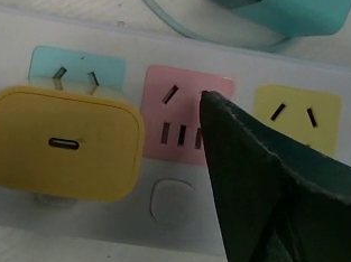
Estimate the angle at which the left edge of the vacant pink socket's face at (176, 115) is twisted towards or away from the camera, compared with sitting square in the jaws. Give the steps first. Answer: Normal (right, down, forward): (0.20, 0.17, -0.96)
Line between the fingertips: (0.99, -0.01, 0.14)
Result: towards the camera by 4°
